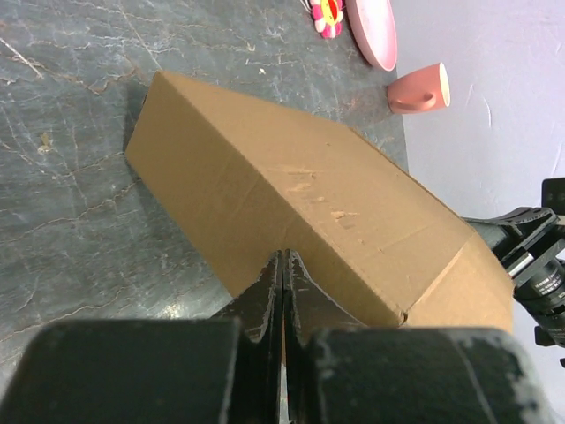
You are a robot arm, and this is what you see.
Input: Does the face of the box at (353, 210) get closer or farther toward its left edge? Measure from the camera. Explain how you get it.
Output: Normal (right, down, forward): (0.50, -0.75, -0.43)
Result: Closer
